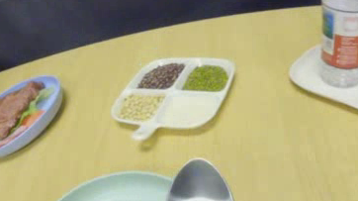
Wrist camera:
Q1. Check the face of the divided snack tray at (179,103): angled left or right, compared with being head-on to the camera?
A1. Left

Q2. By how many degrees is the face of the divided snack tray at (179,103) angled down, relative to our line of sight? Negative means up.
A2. -51

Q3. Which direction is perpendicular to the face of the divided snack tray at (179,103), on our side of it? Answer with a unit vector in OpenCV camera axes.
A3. x=-0.23, y=-0.76, z=-0.61

